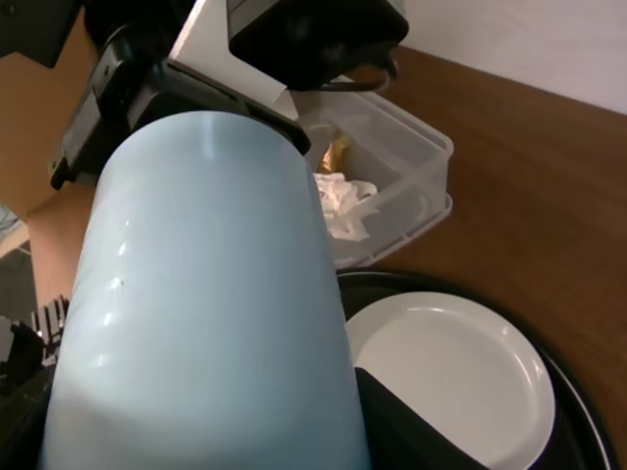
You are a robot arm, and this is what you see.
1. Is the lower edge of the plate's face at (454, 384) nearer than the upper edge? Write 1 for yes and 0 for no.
1
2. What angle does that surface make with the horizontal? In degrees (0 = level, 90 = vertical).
3°
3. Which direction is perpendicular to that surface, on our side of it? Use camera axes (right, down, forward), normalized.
[-0.26, -0.61, -0.75]
